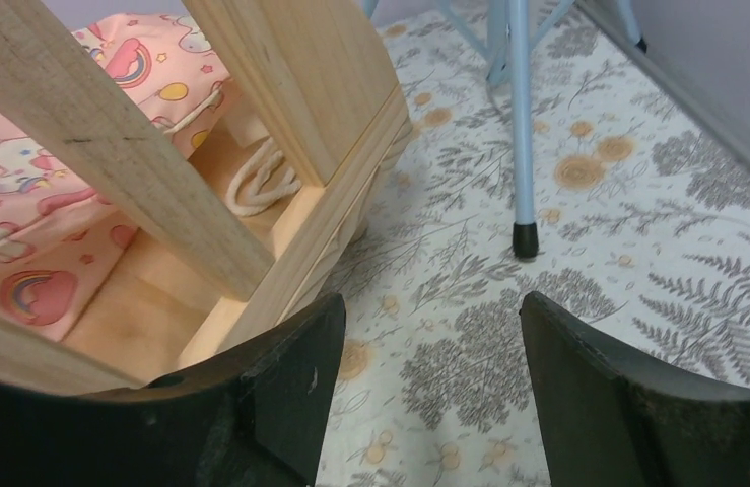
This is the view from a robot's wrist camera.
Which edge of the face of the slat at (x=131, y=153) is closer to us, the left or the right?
left
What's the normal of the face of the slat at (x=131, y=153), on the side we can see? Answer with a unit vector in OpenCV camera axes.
[0.81, 0.24, -0.53]
